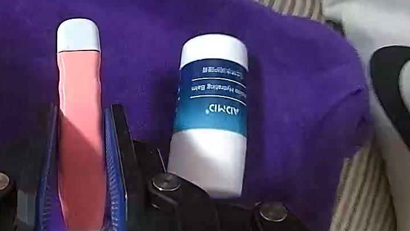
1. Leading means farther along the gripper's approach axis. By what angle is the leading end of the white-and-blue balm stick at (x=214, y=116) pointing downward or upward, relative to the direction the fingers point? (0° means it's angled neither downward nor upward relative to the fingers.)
44° up.
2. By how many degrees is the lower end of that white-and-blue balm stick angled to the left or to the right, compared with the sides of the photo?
4° left.
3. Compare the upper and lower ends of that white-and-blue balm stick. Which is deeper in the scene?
Upper.
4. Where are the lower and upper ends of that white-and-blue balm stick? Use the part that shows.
(x=206, y=198) and (x=217, y=34)
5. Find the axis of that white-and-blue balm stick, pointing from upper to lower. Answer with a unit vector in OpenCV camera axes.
x=-0.06, y=0.94, z=-0.32
